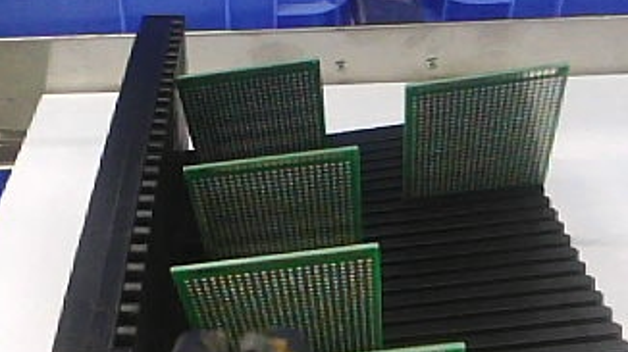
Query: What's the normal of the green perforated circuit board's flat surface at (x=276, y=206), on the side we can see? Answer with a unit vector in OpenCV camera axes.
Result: [0.11, 0.77, -0.63]
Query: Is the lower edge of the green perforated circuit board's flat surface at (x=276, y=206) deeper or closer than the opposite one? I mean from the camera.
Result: Deeper
